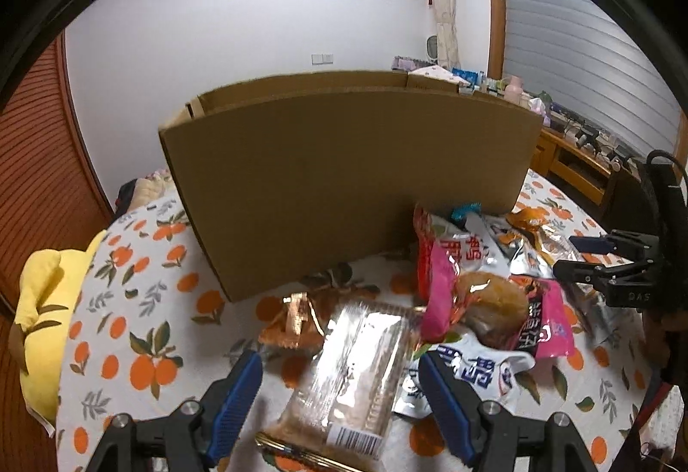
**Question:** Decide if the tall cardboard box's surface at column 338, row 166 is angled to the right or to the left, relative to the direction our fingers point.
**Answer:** Right

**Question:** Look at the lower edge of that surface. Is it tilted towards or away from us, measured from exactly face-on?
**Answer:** Away

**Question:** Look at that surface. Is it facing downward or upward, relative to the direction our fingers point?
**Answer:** Down

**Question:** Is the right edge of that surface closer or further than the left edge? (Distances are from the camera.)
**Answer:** Further

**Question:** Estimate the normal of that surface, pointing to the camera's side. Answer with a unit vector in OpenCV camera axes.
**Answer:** (0.42, 0.60, -0.68)

